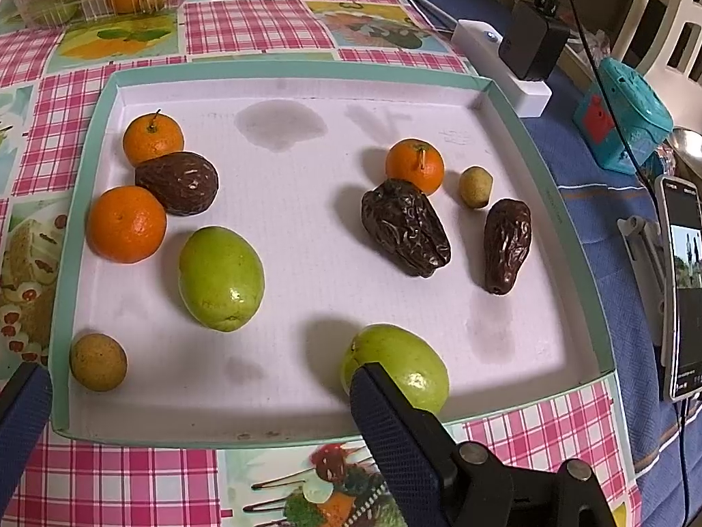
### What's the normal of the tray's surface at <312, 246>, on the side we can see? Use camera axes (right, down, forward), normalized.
x=0.24, y=-0.47, z=-0.85

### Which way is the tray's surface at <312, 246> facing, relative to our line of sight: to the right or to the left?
To the right.

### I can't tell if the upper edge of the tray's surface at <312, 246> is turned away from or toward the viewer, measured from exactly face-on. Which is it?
Away from the viewer.

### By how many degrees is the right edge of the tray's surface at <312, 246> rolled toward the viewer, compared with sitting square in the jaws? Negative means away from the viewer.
4

